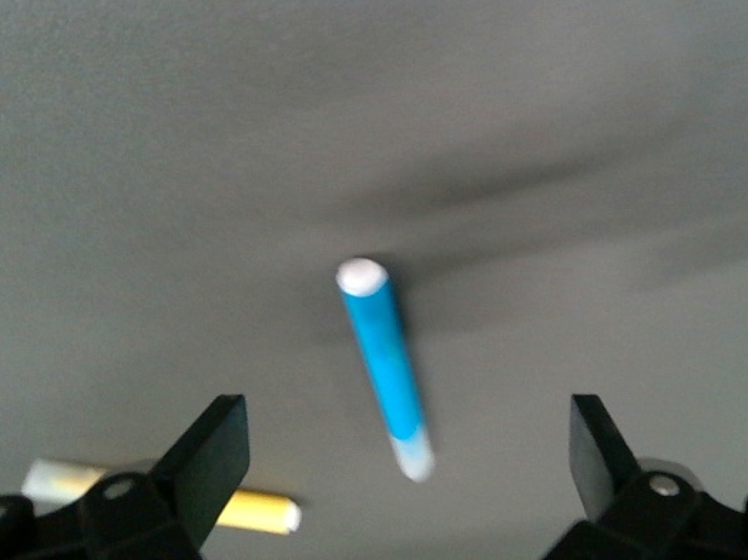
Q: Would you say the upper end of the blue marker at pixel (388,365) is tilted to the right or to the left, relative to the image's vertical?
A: left
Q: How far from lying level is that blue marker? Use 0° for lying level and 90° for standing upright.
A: 0 deg
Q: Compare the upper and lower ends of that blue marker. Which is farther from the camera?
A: the lower end
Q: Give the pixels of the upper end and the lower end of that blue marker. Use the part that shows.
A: (357,258) and (421,481)
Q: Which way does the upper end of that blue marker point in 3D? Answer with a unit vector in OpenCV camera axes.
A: [-0.19, -0.71, -0.67]
